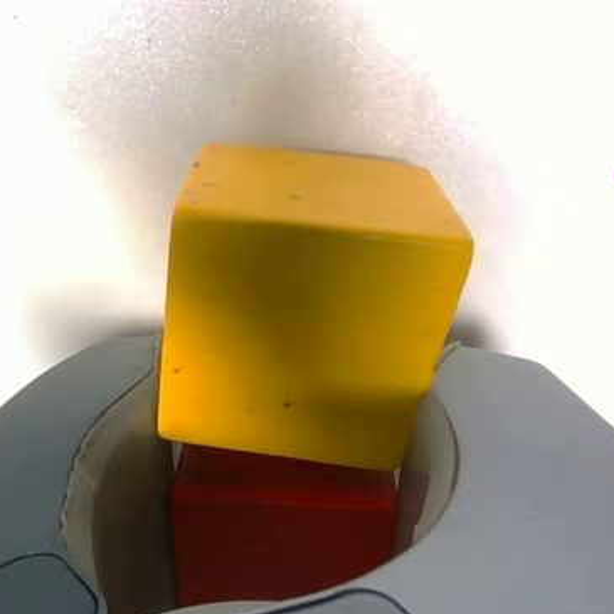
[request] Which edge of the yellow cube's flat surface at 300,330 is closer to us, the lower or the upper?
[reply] Upper.
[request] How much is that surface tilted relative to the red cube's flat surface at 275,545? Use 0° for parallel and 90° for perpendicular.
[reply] 2°.
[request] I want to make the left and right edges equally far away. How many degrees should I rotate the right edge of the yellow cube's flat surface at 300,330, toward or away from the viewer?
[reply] Turn it toward the viewer by 2°.
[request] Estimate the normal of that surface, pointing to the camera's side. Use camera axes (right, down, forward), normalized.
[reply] x=0.03, y=0.37, z=-0.93
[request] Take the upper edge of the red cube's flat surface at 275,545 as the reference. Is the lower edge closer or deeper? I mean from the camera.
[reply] Deeper.
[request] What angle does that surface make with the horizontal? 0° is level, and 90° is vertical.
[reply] 2°.
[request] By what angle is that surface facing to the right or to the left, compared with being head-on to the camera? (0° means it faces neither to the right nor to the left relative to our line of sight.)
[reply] Right by 1°.
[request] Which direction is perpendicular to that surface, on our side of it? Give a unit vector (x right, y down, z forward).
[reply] x=0.07, y=0.38, z=-0.92
